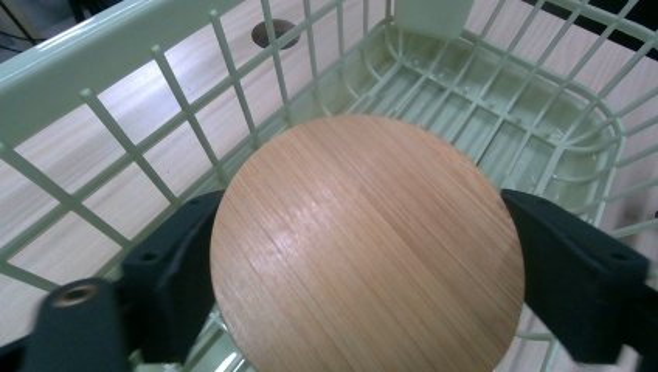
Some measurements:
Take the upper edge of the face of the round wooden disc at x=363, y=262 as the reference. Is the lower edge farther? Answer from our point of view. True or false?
false
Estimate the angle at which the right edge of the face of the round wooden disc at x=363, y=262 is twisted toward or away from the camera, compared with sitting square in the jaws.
0 degrees
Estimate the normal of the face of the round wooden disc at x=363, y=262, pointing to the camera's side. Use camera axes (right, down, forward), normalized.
x=0.01, y=-0.36, z=-0.93
